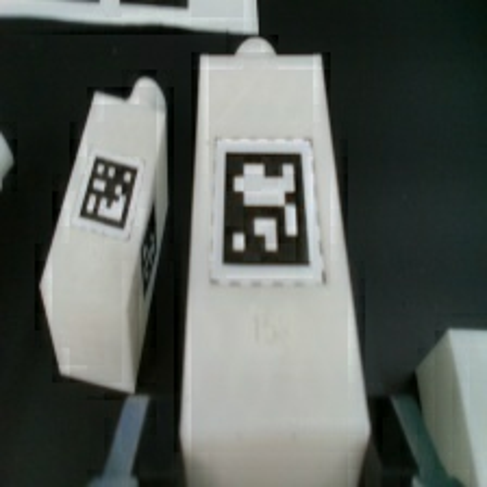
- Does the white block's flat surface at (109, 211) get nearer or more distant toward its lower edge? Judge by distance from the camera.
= nearer
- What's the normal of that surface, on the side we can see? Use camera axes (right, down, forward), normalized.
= [0.10, -0.53, -0.84]
